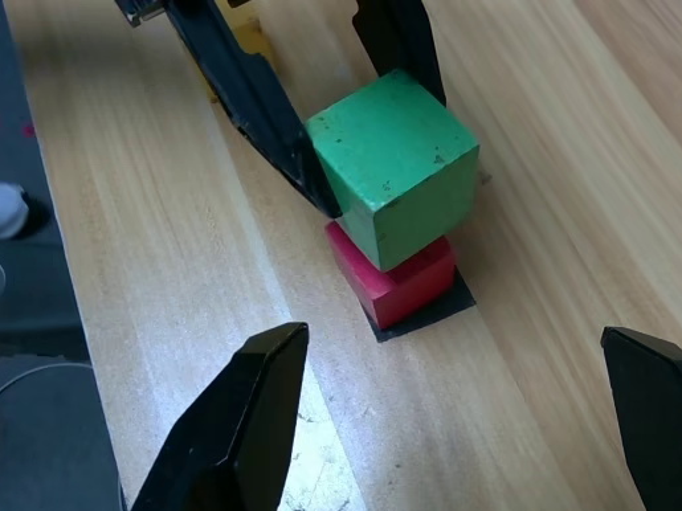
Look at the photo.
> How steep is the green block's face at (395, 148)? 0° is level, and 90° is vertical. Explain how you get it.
Normal (right, down, forward): x=-0.13, y=-0.52, z=-0.84
Up: x=-0.13, y=-0.47, z=-0.88
Result: 4 degrees
